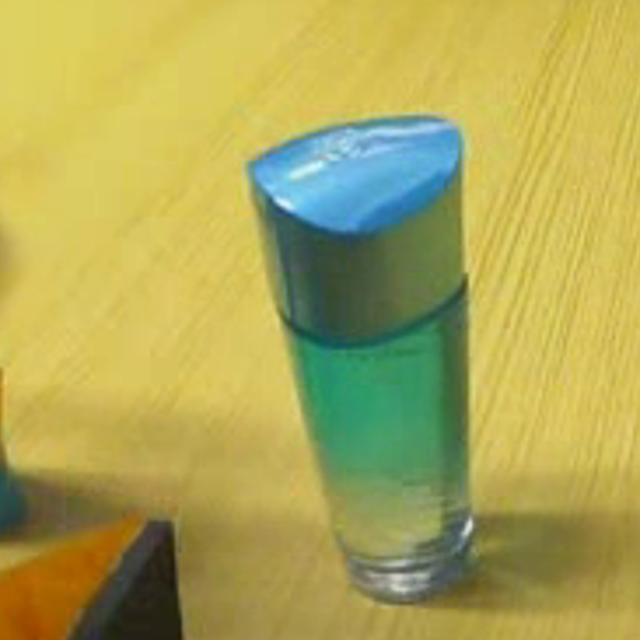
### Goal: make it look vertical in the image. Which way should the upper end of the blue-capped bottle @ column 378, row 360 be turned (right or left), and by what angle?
Turn it 8 degrees right

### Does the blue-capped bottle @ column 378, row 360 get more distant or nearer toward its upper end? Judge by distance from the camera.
Nearer

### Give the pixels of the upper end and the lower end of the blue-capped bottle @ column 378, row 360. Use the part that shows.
column 347, row 121 and column 414, row 597

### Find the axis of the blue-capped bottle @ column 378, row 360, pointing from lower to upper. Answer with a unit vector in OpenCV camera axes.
x=-0.11, y=-0.76, z=-0.64

